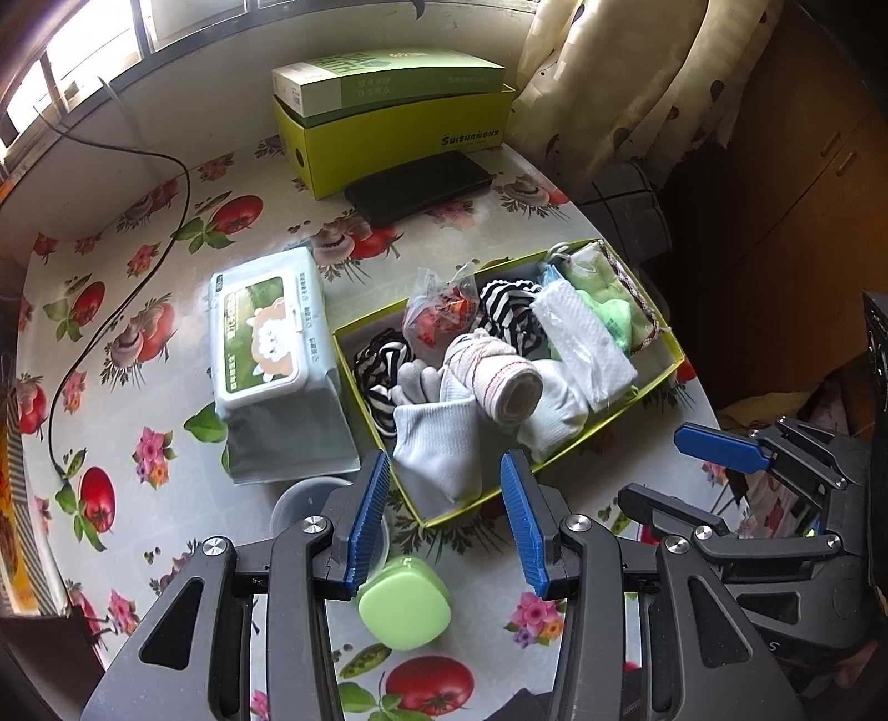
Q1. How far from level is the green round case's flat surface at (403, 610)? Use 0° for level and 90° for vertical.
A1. 0 degrees

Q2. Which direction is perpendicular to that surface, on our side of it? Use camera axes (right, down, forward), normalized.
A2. (0.12, -0.39, -0.91)

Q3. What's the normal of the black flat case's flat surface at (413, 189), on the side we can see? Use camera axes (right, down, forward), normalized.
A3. (0.11, -0.37, -0.92)

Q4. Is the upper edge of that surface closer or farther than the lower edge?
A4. farther

